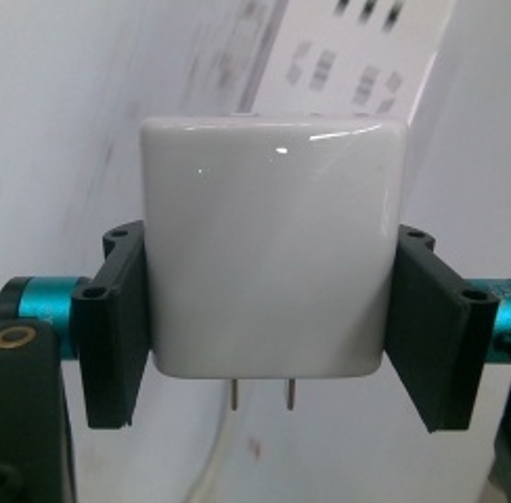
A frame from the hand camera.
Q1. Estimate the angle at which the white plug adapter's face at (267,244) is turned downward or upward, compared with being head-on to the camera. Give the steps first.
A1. Normal (right, down, forward): [0.05, 0.27, -0.96]
Result: 14 degrees downward

